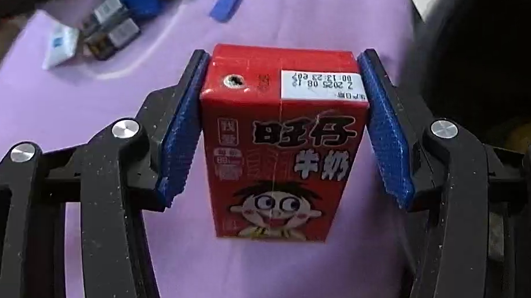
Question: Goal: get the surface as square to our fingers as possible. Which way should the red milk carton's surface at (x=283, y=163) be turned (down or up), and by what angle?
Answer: Turn it up by 3°.

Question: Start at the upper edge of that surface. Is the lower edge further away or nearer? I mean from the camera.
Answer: Further away.

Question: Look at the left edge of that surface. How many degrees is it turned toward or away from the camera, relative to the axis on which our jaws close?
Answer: Toward by 1°.

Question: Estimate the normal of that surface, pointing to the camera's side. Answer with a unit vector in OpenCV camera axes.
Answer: (-0.01, 0.71, -0.70)

